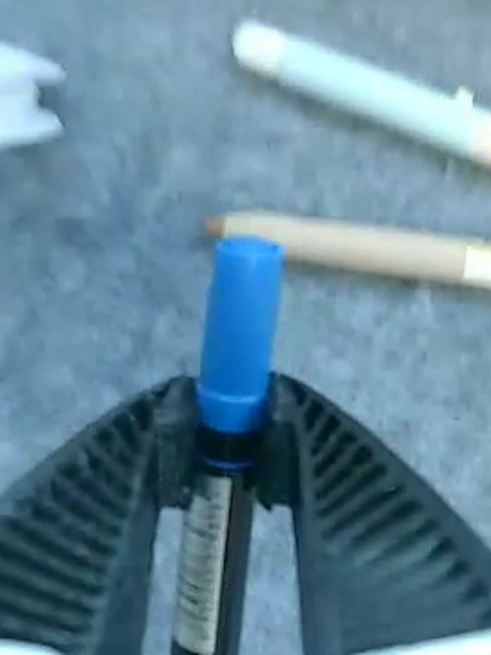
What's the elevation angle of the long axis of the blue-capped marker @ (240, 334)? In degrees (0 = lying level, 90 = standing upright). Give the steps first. Ends: upper (253, 237); lower (226, 434)
Axis, lower to upper (right, down, forward): (0.13, -0.97, -0.20)
Up: (-0.11, -0.14, -0.98)
Result: 19°
